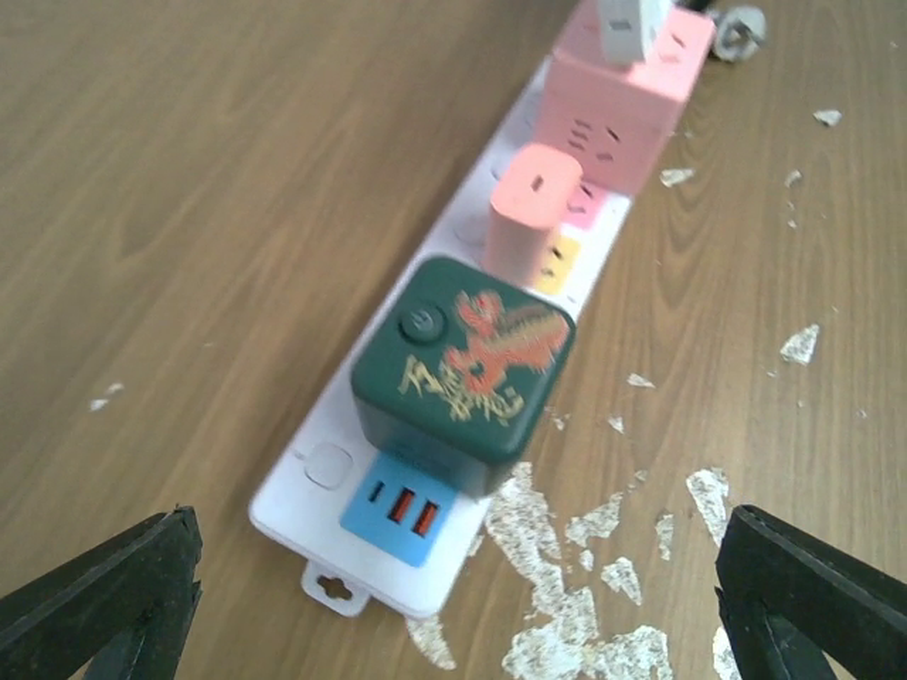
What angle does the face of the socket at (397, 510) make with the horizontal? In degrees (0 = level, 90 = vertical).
5 degrees

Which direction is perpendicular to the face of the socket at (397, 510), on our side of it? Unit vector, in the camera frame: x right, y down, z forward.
x=0.06, y=-0.39, z=-0.92

